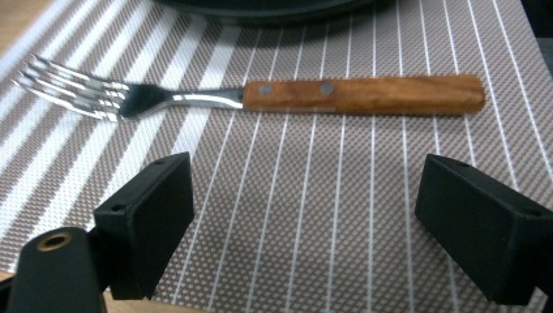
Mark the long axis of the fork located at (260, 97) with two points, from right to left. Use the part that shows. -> (484, 96) and (17, 100)
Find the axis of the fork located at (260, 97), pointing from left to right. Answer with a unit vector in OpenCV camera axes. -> [0.97, 0.04, -0.23]
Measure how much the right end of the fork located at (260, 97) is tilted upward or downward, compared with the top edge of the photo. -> 0 degrees
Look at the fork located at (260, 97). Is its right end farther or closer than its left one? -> Closer
